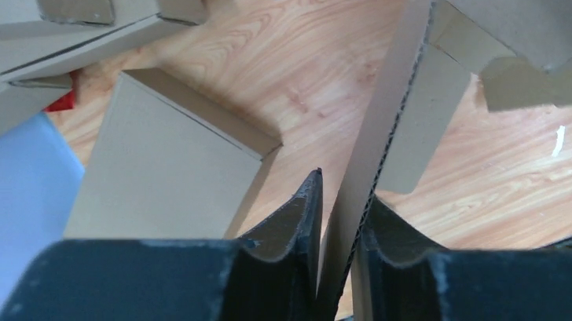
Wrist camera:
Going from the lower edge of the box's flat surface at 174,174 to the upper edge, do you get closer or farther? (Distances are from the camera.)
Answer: closer
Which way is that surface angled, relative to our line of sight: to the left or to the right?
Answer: to the left
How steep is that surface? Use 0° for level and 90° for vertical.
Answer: 1°
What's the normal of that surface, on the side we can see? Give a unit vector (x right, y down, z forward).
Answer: x=-0.30, y=0.30, z=-0.91
